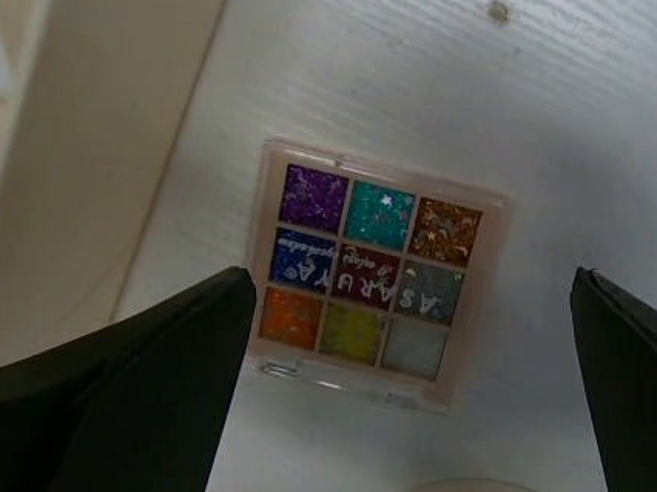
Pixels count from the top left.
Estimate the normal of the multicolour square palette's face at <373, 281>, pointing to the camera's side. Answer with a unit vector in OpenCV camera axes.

[-0.20, 0.35, -0.92]

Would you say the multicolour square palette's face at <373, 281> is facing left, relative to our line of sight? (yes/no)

yes

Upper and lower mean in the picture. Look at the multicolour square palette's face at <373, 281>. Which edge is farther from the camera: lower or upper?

lower

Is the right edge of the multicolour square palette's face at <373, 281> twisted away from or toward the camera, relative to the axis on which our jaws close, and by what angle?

toward by 2 degrees

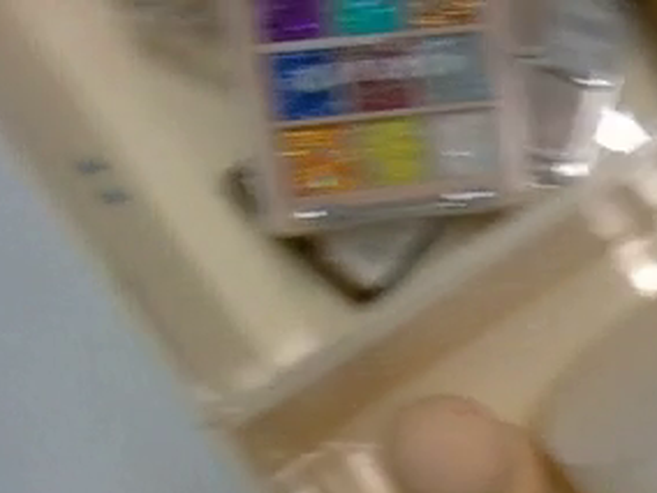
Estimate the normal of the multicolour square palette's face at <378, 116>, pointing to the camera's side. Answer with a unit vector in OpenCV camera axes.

[-0.22, -0.18, -0.96]

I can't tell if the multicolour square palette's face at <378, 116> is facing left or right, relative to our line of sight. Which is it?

left

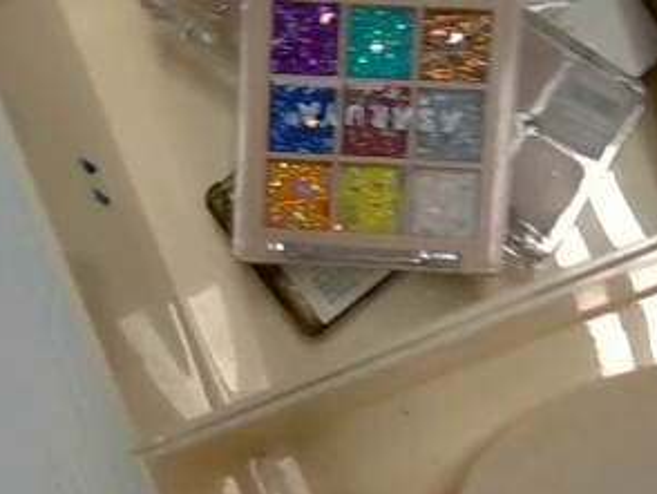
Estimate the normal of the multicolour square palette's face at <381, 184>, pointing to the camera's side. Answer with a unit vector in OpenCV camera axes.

[-0.16, -0.16, -0.98]

